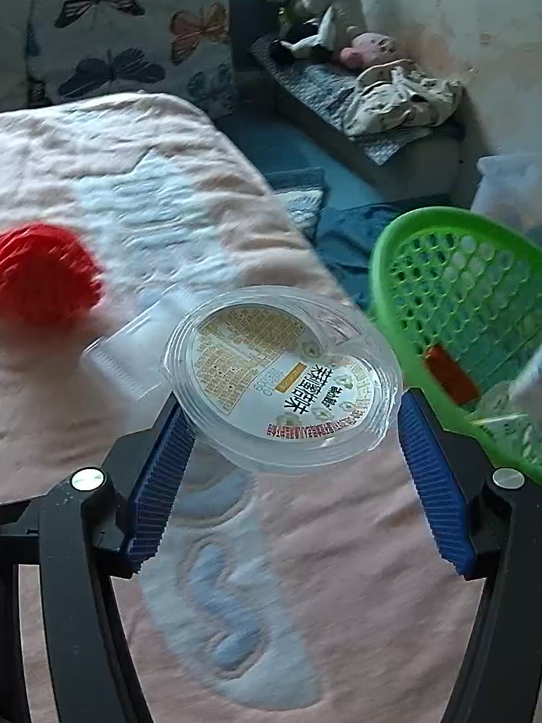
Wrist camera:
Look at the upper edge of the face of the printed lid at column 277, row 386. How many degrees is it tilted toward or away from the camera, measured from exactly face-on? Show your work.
Normal (right, down, forward): [0.15, -0.62, -0.77]
Result: Away by 36°
